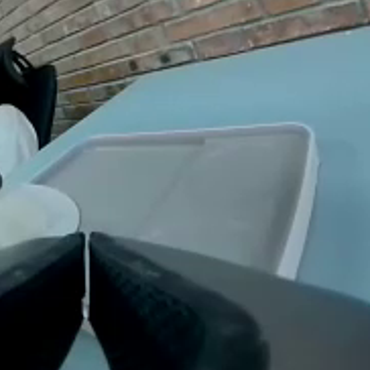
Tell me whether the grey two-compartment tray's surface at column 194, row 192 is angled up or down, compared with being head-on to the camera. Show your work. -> Normal (right, down, forward): x=-0.32, y=-0.76, z=-0.56
Result: up
